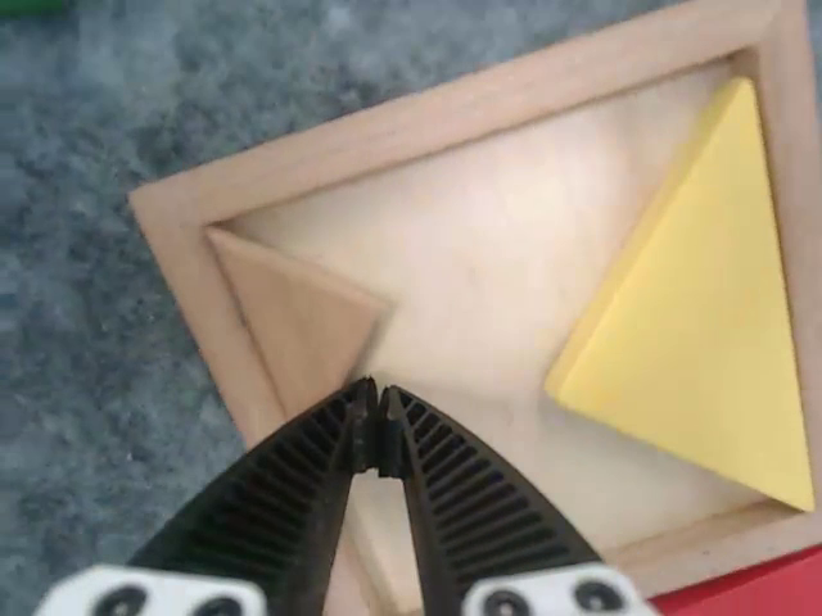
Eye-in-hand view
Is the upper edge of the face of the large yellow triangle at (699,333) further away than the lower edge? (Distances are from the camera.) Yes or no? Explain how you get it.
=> Normal (right, down, forward): (0.03, 0.26, -0.97)
Result: No
